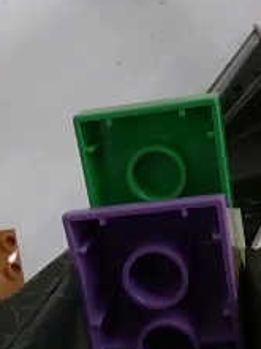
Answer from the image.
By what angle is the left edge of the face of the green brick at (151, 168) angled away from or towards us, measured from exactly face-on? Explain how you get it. Normal (right, down, forward): [-0.16, 0.24, -0.96]
Result: 8° away
